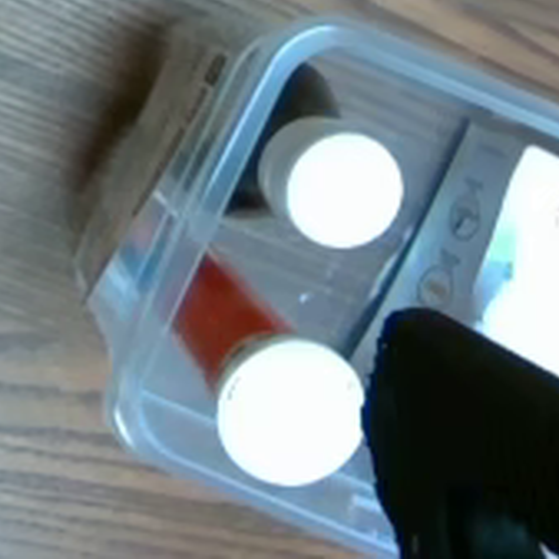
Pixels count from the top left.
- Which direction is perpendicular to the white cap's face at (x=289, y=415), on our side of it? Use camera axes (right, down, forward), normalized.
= [0.28, 0.36, -0.89]
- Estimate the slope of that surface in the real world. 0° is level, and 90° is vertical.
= 6°
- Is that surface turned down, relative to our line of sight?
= yep
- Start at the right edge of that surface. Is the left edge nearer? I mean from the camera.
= yep
